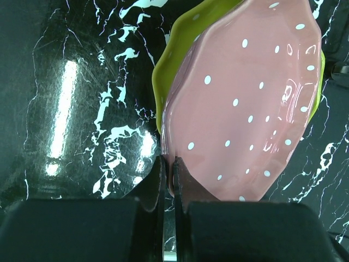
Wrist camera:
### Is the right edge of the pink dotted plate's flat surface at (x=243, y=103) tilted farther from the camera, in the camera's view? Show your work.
Normal (right, down, forward): x=0.45, y=0.36, z=-0.82
Result: Yes

